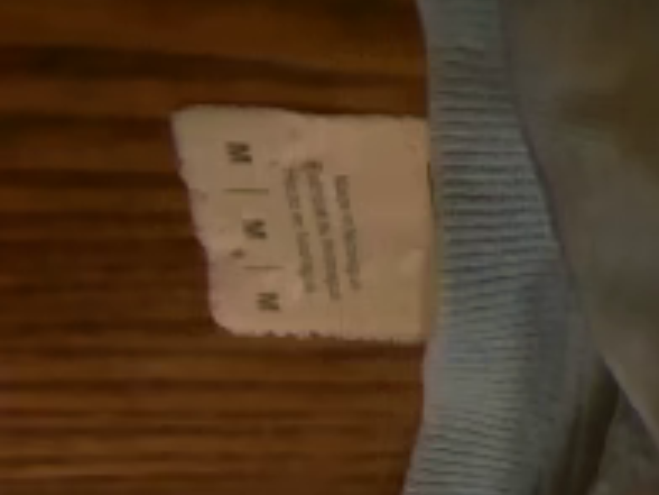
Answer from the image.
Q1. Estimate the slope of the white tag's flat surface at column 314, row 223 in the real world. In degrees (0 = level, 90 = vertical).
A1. 0°

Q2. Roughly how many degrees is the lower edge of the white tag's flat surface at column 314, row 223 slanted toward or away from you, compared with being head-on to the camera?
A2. 28° away

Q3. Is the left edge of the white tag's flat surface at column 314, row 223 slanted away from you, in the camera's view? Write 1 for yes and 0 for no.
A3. 1

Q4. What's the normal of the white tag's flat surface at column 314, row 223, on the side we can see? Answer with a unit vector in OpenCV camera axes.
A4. [-0.38, 0.45, -0.81]

